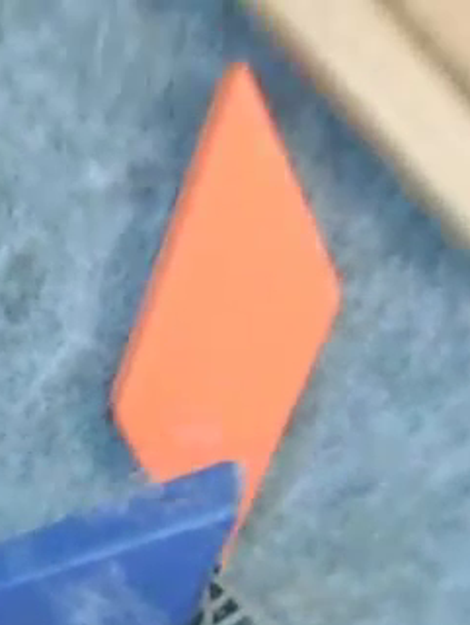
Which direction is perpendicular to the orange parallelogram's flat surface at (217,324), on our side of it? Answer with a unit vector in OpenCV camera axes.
x=0.26, y=0.27, z=-0.93
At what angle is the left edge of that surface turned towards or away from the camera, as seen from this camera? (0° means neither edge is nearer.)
Towards by 15 degrees.
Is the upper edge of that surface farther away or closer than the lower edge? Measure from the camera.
Closer.
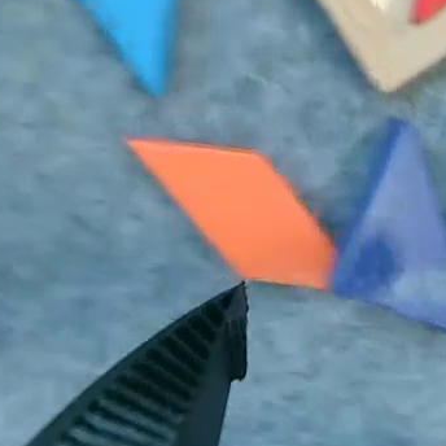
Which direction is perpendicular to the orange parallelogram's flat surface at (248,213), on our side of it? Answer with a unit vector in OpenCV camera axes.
x=-0.19, y=0.27, z=-0.94
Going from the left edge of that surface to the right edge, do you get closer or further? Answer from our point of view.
Closer.
